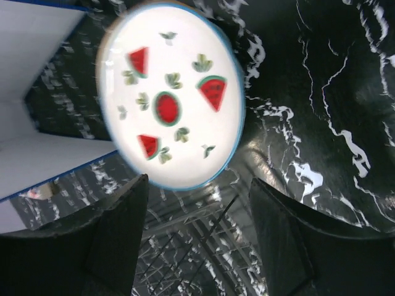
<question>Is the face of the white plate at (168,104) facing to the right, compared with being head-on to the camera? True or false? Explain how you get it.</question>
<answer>Normal (right, down, forward): x=-0.55, y=0.28, z=-0.79
Result: False</answer>
